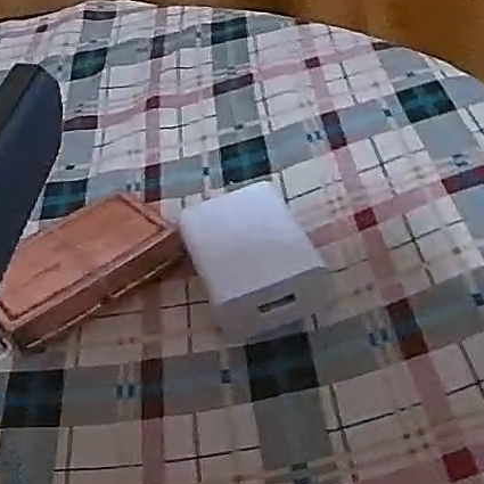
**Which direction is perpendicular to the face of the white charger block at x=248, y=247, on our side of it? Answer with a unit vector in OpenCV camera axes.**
(-0.19, -0.70, -0.69)

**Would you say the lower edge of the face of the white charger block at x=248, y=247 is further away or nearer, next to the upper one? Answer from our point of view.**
nearer

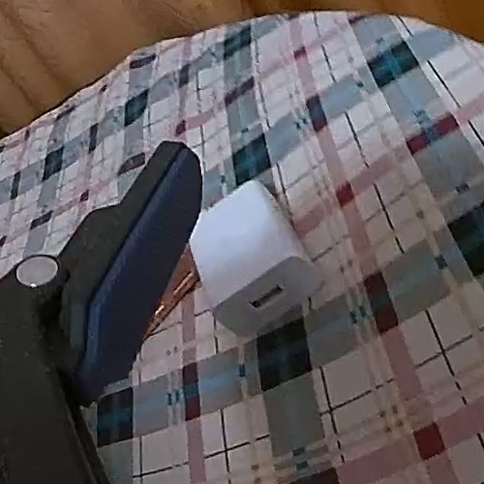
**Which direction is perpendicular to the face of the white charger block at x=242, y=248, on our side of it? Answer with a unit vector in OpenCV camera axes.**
(-0.56, -0.56, -0.61)

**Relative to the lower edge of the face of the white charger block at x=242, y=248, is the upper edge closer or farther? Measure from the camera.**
farther

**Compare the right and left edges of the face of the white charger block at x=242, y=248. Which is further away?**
left

